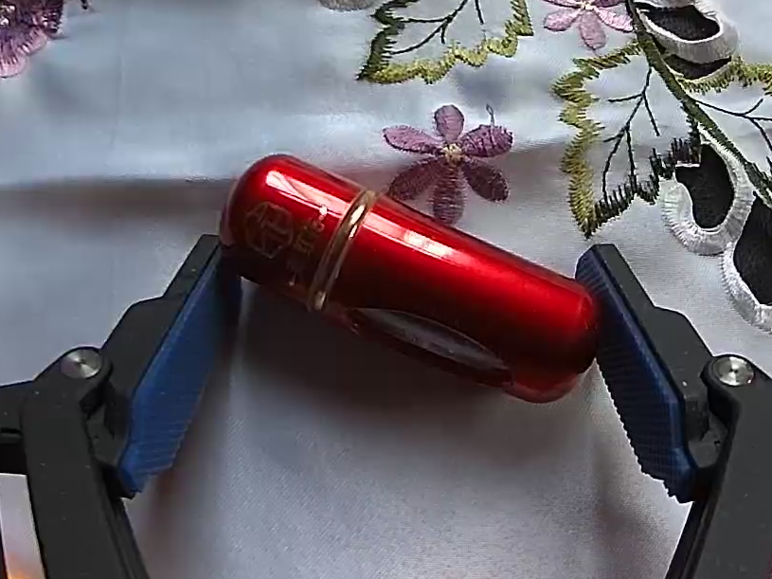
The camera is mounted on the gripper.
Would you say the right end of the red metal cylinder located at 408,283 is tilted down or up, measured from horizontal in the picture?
down
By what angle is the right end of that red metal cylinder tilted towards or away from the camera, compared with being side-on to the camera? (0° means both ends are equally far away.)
3° away
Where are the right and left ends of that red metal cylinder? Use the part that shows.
593,357 and 229,195
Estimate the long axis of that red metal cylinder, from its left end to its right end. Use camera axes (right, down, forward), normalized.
x=0.91, y=0.42, z=0.02
